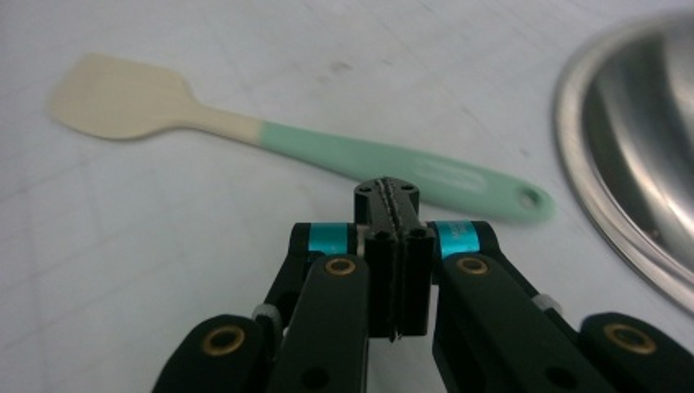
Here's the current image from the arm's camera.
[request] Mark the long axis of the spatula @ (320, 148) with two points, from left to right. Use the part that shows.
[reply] (53, 78) and (552, 209)
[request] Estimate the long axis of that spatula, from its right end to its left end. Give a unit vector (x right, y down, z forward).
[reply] x=-0.94, y=-0.27, z=0.22
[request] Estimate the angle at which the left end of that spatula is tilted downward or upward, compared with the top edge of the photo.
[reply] 15 degrees up
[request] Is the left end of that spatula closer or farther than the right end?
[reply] farther
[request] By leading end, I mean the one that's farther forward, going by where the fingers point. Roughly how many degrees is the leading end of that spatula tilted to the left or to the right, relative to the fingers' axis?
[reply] 72 degrees left
